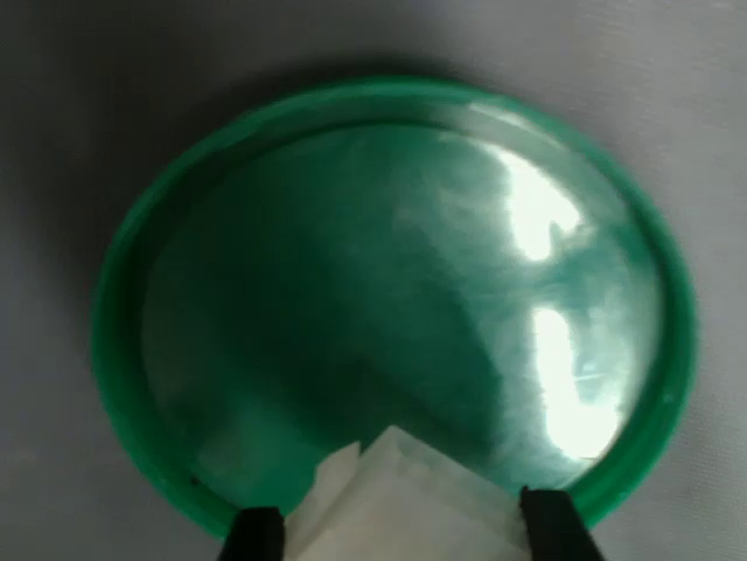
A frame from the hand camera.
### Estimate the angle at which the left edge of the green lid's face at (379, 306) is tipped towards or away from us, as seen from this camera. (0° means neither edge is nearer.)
away by 2°

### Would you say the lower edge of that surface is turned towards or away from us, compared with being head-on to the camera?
away

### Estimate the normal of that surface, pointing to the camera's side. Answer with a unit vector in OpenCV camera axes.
(-0.04, 0.42, -0.91)

